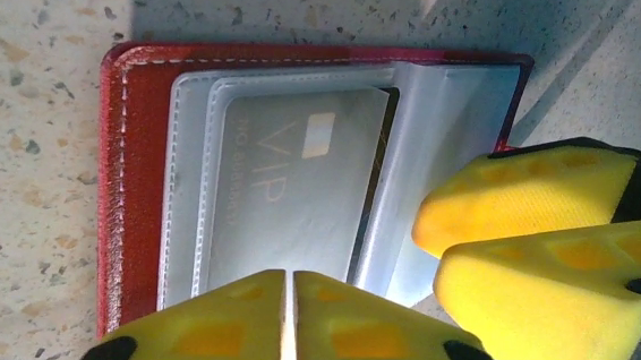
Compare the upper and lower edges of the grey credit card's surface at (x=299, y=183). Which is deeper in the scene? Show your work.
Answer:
Normal (right, down, forward): (0.65, 0.41, -0.64)
Result: The lower edge
